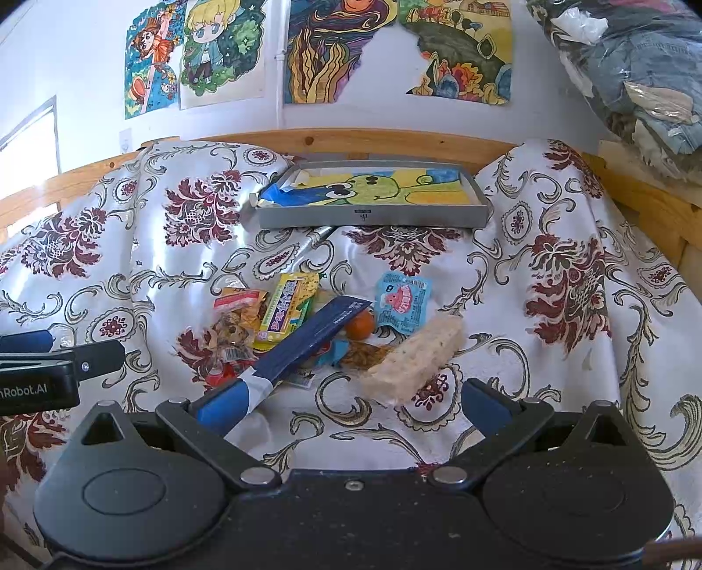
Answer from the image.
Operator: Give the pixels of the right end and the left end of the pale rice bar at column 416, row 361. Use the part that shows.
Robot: column 463, row 317 and column 367, row 404
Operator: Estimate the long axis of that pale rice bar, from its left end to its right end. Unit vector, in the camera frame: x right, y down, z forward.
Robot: [0.68, -0.34, 0.65]
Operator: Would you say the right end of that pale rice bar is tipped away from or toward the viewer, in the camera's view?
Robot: Away
